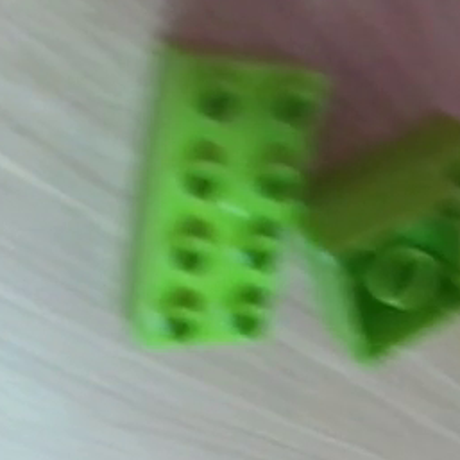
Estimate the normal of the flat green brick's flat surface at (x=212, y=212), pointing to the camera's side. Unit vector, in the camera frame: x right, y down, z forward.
x=0.32, y=0.40, z=-0.86
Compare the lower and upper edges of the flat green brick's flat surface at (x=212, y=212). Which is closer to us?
The upper edge.
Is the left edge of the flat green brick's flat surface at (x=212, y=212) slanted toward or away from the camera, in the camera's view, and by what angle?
19° toward the camera.
